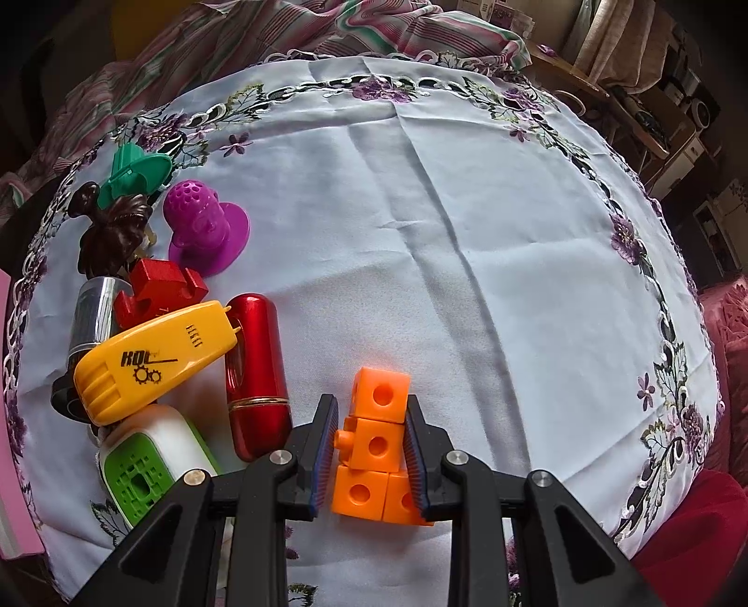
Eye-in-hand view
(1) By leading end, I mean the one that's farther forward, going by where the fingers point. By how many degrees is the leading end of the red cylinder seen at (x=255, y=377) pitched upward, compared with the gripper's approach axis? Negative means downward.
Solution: 54
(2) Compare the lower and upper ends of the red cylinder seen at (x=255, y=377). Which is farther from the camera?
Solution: upper
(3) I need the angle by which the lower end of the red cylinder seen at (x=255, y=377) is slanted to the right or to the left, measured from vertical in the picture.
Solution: right by 1°
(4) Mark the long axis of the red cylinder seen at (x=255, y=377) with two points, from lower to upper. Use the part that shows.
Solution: (x=260, y=461) and (x=256, y=293)
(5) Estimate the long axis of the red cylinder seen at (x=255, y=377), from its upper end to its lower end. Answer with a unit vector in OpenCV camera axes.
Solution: (0.13, 0.90, -0.43)
